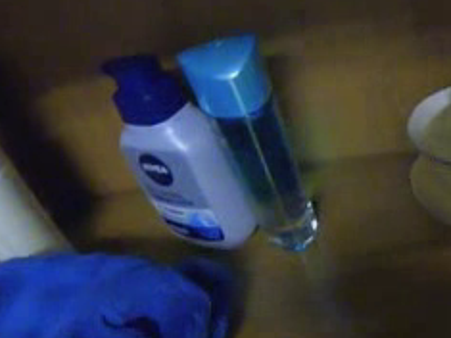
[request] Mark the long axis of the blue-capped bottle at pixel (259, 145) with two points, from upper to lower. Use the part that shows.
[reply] (213, 40) and (309, 249)
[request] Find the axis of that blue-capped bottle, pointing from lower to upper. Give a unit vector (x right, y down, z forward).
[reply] (-0.36, -0.74, -0.57)
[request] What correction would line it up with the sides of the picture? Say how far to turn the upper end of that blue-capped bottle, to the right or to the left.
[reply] turn it 25° to the right
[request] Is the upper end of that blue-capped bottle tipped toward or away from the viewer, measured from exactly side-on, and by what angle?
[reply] 35° toward the viewer
